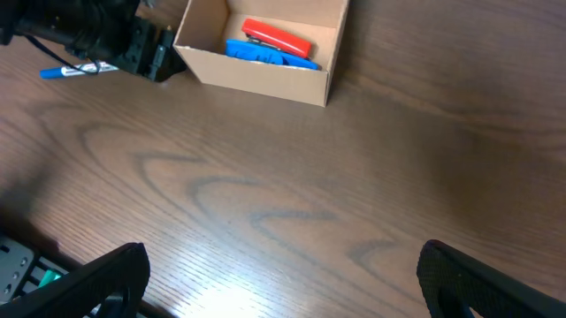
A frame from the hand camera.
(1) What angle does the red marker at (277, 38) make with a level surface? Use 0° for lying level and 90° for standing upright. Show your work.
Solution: Ends: left (243, 23); right (310, 52)
Axis, right to left (right, down, forward): [-0.91, -0.42, 0.06]
Up: [-0.09, -0.22, -0.97]
Result: 6°
